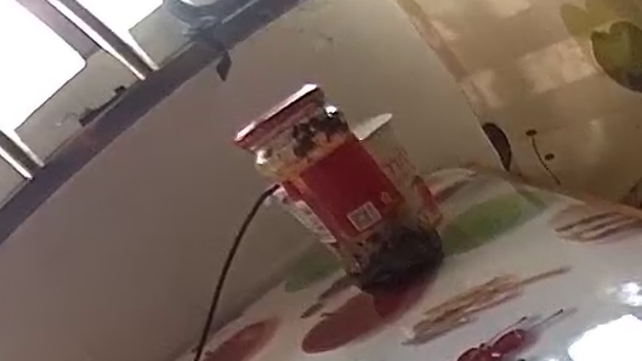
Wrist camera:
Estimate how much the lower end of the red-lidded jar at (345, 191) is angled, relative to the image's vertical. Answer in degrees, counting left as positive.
-37
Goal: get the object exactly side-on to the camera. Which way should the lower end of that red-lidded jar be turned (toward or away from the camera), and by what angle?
turn it 8 degrees toward the camera
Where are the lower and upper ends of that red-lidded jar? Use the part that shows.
(409, 280) and (275, 105)
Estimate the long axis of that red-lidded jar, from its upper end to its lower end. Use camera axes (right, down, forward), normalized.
(0.57, 0.81, 0.11)
